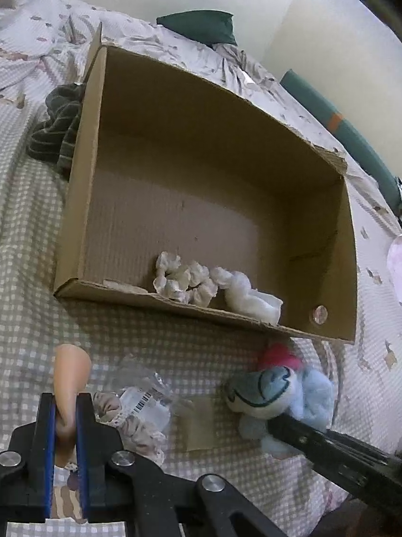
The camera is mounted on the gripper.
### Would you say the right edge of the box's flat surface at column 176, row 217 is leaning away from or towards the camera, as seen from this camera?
away

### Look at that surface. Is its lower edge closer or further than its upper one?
closer

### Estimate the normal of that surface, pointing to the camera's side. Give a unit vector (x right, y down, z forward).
(0.56, -0.20, -0.80)

